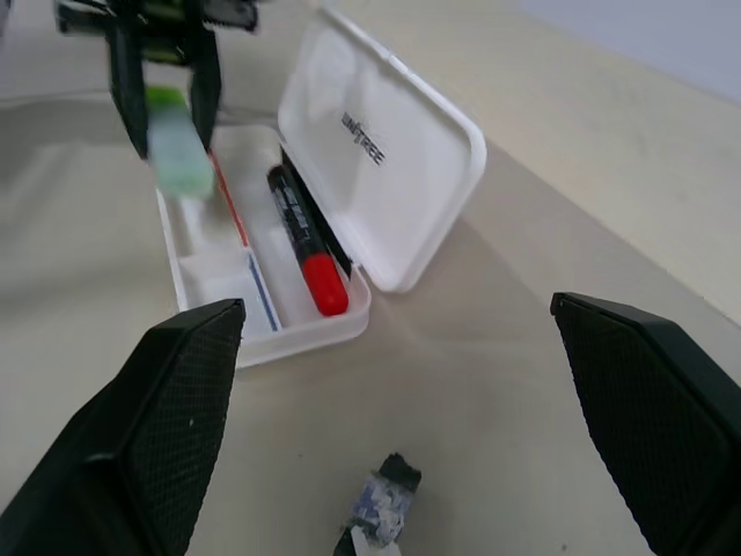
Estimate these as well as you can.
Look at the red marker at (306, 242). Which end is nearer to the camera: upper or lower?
The lower end
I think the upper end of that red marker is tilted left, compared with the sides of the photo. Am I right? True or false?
True
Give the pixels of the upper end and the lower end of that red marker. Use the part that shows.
(274, 167) and (338, 315)
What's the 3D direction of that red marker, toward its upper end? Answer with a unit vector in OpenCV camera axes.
x=-0.37, y=-0.71, z=0.60
